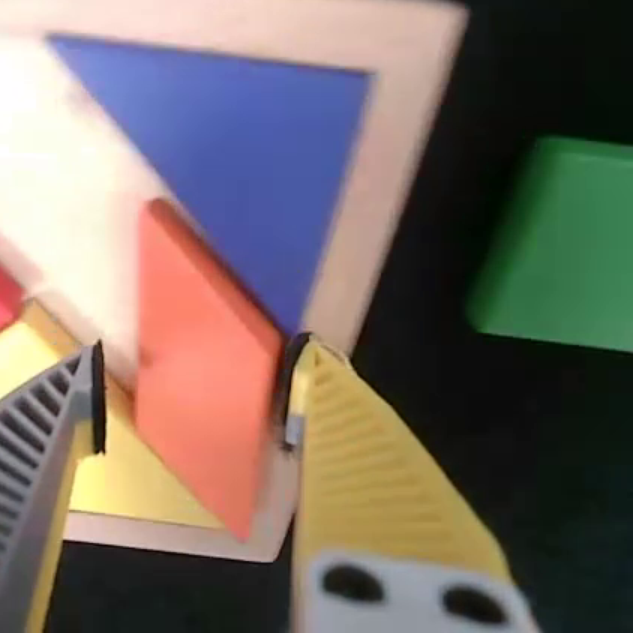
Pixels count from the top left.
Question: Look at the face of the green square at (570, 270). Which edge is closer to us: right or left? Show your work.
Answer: Normal (right, down, forward): (0.14, 0.58, -0.80)
Result: Left

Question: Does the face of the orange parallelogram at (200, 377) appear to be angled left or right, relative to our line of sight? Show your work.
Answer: Normal (right, down, forward): (-0.12, 0.55, -0.82)
Result: Left

